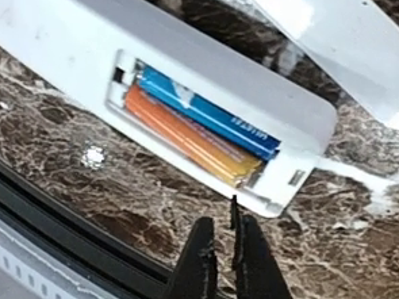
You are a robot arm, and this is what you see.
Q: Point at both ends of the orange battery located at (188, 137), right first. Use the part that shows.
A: (251, 178) and (126, 94)
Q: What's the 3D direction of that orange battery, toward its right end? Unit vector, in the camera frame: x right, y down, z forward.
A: [0.81, 0.55, -0.19]
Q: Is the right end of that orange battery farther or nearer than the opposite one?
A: nearer
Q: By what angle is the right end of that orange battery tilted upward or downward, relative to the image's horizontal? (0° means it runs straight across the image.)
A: 34 deg down
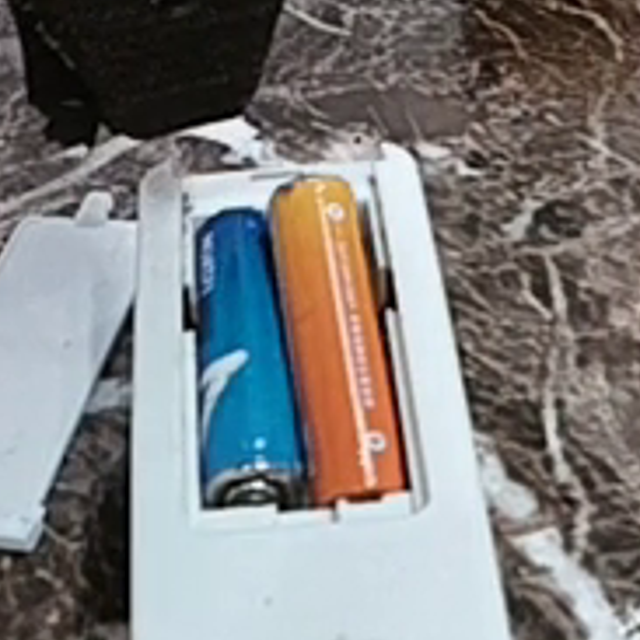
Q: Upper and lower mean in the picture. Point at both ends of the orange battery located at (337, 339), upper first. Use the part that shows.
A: (309, 179) and (364, 500)
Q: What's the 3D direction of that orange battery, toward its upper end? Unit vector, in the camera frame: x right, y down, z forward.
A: [-0.12, -0.76, 0.63]
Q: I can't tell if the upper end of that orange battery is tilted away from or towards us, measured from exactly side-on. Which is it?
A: away
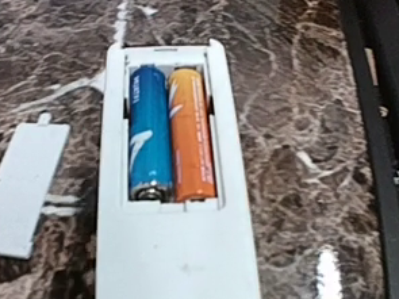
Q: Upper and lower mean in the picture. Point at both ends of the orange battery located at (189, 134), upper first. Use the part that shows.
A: (184, 69) and (194, 200)
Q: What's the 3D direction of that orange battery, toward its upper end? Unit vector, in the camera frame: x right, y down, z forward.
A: [-0.07, -0.78, 0.62]
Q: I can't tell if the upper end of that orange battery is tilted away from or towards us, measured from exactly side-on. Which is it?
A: away
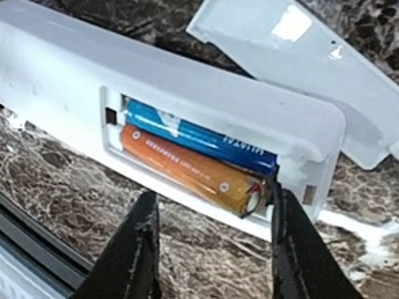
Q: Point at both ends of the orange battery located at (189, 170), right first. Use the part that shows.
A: (260, 203) and (120, 133)
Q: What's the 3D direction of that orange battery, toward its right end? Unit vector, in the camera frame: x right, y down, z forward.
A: [0.85, 0.41, -0.34]
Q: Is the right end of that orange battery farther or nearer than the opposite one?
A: nearer
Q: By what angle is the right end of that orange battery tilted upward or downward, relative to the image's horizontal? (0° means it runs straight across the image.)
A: 26 deg down
